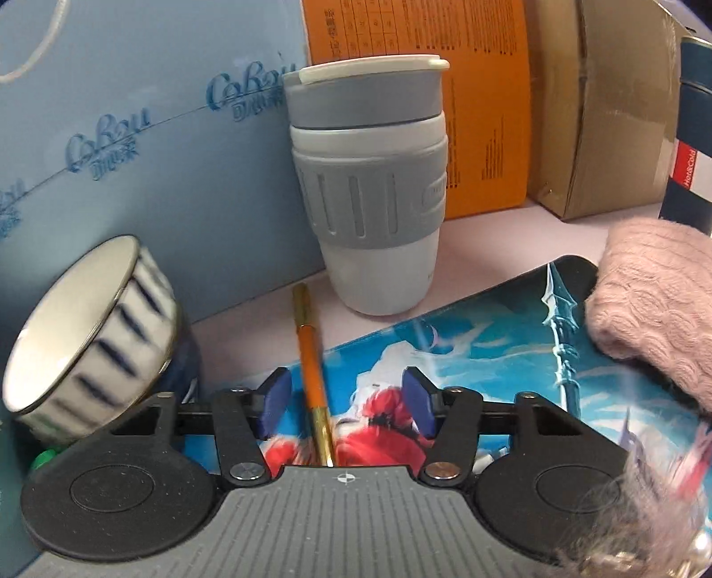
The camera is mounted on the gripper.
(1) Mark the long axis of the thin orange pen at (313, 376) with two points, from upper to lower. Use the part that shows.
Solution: (300, 284) and (328, 467)
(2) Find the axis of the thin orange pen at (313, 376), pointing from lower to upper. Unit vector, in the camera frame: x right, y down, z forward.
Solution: [-0.21, -0.62, 0.76]
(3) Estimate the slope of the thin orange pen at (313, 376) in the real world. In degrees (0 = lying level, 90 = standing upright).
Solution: 1°
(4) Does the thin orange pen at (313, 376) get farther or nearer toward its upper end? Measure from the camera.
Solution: Farther
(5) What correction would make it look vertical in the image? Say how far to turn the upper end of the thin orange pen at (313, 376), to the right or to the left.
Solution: Turn it 9° to the right
